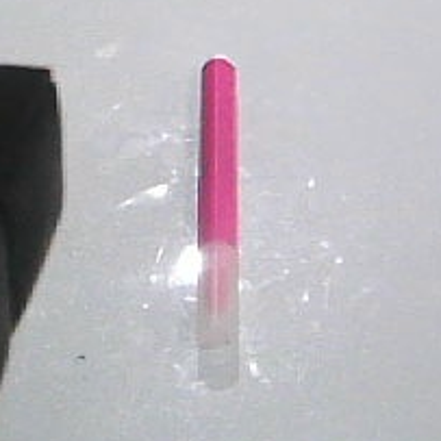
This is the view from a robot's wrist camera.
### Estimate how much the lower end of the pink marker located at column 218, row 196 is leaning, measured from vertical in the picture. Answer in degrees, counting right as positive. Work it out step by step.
Ends: lower column 218, row 346; upper column 218, row 57
Result: 0

